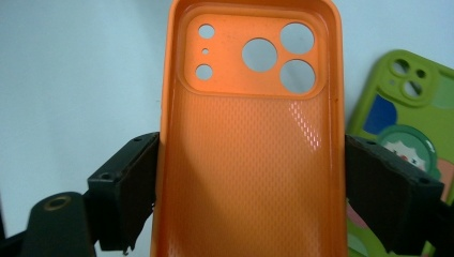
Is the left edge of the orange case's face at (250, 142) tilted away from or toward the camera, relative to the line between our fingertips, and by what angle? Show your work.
Normal (right, down, forward): x=-0.01, y=-0.12, z=-0.99
Line between the fingertips: x=1.00, y=0.01, z=0.01
Result: Away from the camera by 1°.
